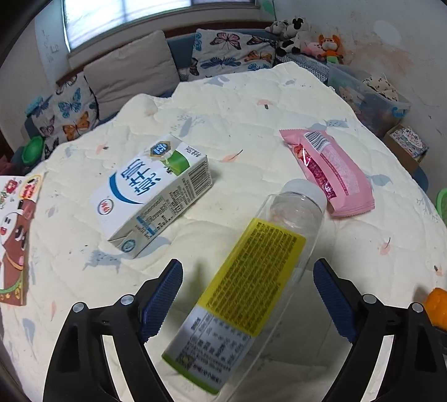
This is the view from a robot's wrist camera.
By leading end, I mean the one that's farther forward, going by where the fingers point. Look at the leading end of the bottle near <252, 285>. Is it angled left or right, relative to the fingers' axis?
right

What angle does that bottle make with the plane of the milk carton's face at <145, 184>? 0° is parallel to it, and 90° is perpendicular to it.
5°

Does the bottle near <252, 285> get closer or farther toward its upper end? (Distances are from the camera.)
farther

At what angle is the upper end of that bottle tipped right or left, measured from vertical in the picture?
32° right

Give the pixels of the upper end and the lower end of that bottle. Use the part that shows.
<310, 182> and <186, 379>

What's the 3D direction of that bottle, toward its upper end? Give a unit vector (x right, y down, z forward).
(0.58, -0.67, 0.47)

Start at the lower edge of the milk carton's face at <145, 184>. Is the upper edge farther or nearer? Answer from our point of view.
farther

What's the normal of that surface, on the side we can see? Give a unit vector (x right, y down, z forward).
(-0.11, -0.55, -0.83)

